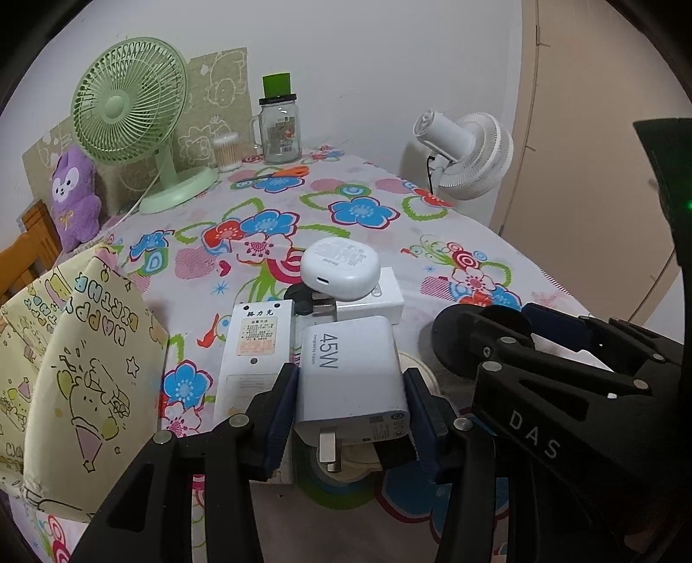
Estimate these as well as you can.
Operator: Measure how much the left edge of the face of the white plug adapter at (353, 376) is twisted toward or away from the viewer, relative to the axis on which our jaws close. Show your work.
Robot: Normal (right, down, forward): [-0.16, -0.81, -0.56]
Line between the fingertips: [1.00, 0.01, 0.00]
Result: 9° away from the viewer
